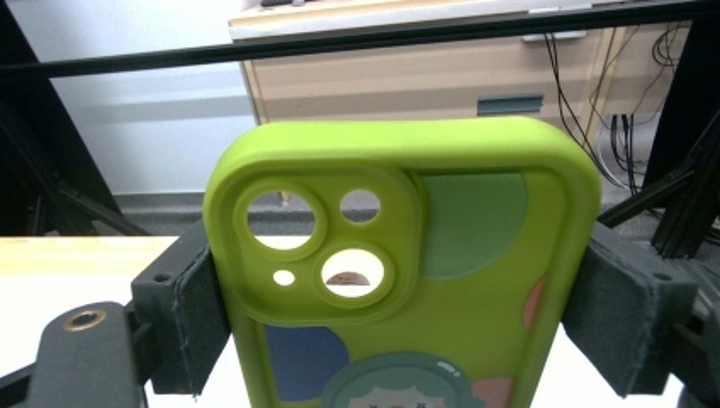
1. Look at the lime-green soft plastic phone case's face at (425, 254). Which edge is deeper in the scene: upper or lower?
Lower
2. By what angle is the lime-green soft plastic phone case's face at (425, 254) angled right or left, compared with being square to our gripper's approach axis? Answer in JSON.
{"direction": "right", "degrees": 1}
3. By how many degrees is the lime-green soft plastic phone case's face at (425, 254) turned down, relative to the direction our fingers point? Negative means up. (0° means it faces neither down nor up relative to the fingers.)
8
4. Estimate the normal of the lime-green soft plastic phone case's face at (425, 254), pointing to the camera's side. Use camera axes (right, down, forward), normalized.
x=0.02, y=0.44, z=-0.90
